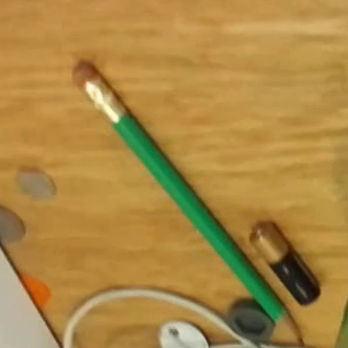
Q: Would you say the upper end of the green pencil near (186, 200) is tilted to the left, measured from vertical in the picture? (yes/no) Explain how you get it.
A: Ends: upper (76, 64); lower (283, 319)
Result: yes
